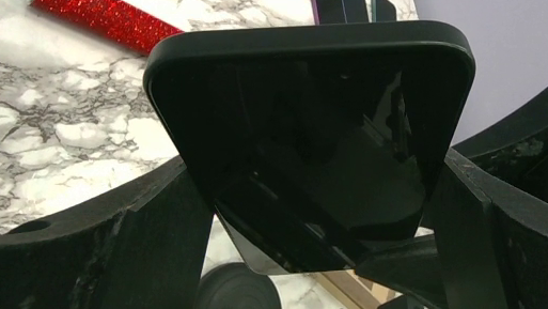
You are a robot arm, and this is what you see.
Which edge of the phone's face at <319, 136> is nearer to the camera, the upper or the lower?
Upper
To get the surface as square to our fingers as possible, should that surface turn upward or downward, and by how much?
Turn it down by 2°
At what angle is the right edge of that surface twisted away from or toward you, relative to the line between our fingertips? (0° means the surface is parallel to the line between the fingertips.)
Away by 3°
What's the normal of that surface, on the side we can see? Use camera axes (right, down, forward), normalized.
[-0.05, 0.82, -0.56]
